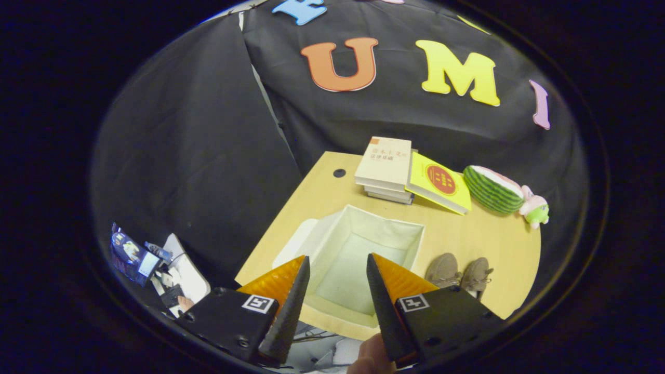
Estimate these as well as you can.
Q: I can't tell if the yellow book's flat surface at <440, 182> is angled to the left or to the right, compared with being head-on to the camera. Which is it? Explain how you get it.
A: Normal (right, down, forward): (0.16, -0.58, -0.80)
Result: right
